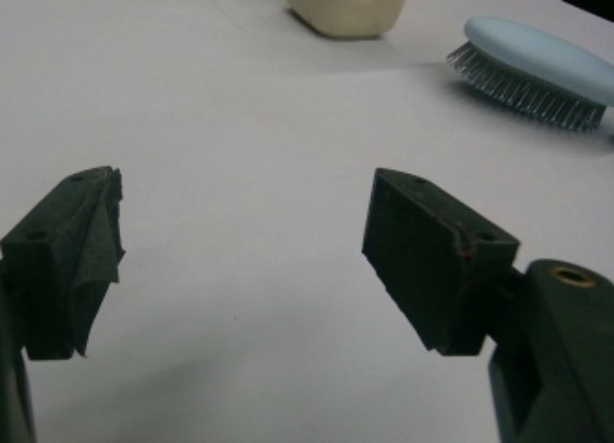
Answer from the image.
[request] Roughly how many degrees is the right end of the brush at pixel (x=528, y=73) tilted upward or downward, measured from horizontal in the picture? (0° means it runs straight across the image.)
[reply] 28° downward.
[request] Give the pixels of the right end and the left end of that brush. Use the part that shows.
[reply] (x=609, y=115) and (x=457, y=35)
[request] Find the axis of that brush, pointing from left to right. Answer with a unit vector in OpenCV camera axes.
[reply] (0.76, 0.63, -0.17)
